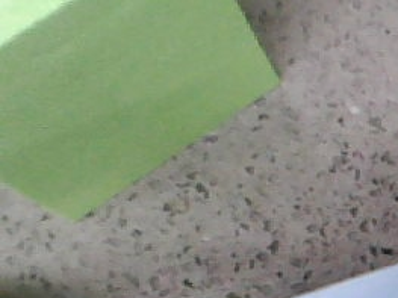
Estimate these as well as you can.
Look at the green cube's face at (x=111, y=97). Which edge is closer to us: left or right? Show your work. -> Normal (right, down, forward): (0.53, 0.73, -0.44)
Result: Left.
